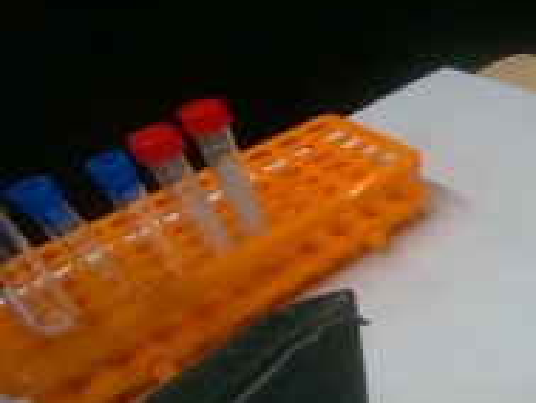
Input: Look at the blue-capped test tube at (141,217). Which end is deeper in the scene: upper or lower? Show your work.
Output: Ends: upper (104,153); lower (176,276)
Axis, lower to upper (right, down, forward): (-0.20, -0.70, -0.69)
Result: Lower.
